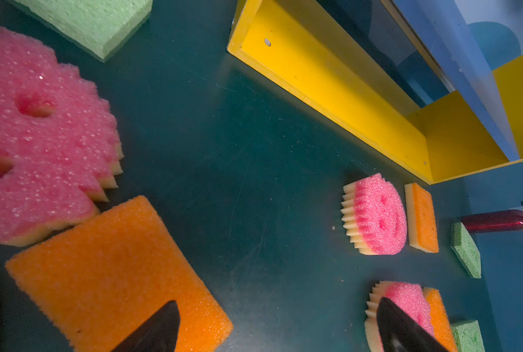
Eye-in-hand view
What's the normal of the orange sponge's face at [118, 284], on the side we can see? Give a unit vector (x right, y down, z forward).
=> [0.49, -0.30, -0.82]
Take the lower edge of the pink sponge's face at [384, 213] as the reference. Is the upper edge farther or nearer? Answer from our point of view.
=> farther
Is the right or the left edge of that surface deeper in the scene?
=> right
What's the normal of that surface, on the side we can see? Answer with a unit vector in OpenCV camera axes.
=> [0.47, -0.29, -0.83]
